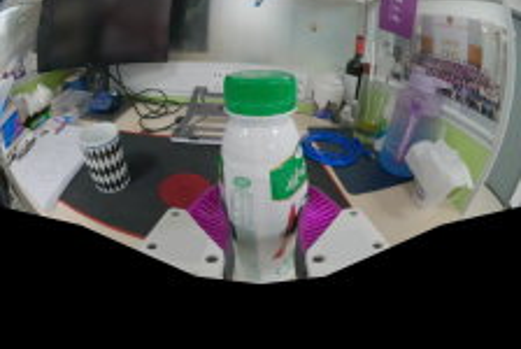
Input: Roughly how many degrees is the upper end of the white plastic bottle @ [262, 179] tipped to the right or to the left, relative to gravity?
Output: to the left by 9°
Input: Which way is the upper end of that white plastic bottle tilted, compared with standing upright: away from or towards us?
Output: away from us
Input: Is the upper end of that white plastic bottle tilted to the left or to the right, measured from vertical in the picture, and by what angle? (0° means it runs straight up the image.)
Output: to the left by 3°
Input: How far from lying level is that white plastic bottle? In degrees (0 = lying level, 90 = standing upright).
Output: 77°
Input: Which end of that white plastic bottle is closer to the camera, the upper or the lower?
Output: the upper end
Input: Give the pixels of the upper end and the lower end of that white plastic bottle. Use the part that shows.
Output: [257, 70] and [268, 282]
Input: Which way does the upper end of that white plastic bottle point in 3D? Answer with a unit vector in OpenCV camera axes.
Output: x=-0.05, y=-0.88, z=-0.48
